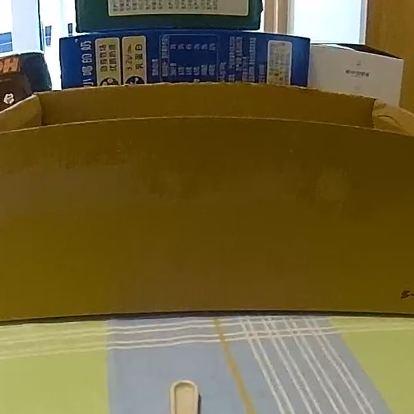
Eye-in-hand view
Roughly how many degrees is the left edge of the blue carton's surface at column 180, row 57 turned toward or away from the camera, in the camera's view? 7 deg toward the camera
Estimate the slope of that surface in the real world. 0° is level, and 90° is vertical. 90 deg
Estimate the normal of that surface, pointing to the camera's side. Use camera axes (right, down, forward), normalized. x=0.16, y=0.32, z=-0.93
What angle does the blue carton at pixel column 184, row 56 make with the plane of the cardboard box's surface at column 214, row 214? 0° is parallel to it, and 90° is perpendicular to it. 5 deg
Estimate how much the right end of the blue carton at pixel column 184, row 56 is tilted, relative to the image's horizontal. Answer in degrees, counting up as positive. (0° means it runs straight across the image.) 0
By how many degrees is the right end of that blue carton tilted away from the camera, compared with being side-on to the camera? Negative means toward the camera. 8
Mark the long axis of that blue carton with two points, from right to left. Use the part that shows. column 308, row 64 and column 59, row 62
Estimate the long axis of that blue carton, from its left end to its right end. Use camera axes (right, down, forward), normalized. x=0.99, y=-0.02, z=0.16
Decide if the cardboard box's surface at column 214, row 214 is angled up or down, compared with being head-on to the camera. Down
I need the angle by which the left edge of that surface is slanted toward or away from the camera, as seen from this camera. 6 deg toward the camera
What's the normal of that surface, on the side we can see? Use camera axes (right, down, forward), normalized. x=0.08, y=0.35, z=-0.93
